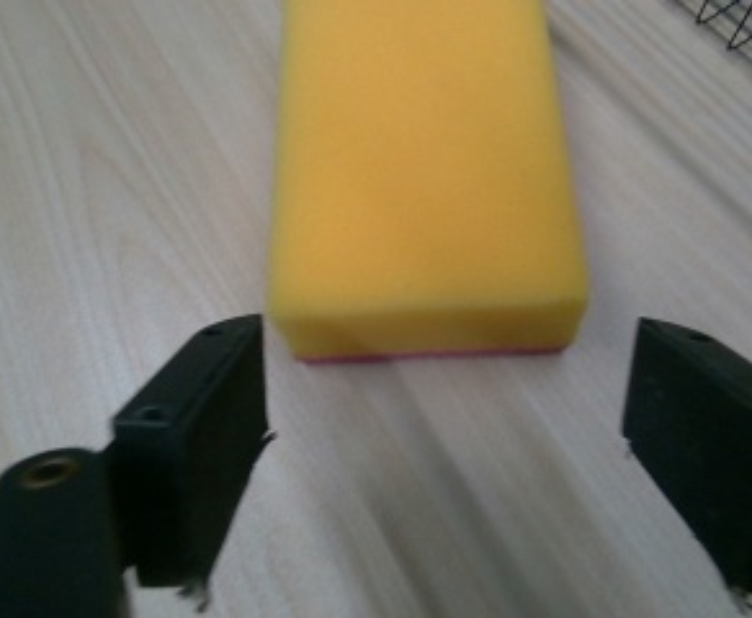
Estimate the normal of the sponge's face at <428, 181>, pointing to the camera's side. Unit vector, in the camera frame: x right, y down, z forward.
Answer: [-0.13, -0.35, -0.93]
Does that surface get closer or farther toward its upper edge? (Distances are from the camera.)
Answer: Farther.
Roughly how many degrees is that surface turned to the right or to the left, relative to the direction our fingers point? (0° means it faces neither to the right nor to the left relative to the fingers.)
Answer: Left by 8°.
